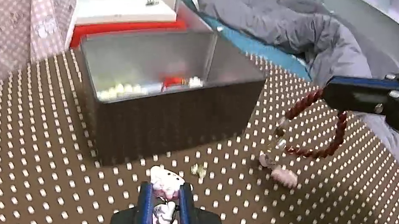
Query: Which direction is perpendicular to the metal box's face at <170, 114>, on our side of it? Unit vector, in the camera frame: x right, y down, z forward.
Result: (0.46, 0.63, -0.63)
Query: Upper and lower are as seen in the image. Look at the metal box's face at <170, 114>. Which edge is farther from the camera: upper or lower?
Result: the lower edge
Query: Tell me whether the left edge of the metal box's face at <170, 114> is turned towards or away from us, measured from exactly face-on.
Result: towards us
